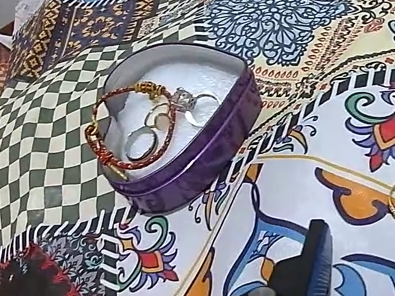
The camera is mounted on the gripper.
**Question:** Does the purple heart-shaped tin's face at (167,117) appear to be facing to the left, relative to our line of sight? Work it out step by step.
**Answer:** Normal (right, down, forward): x=-0.39, y=-0.54, z=-0.75
Result: Yes

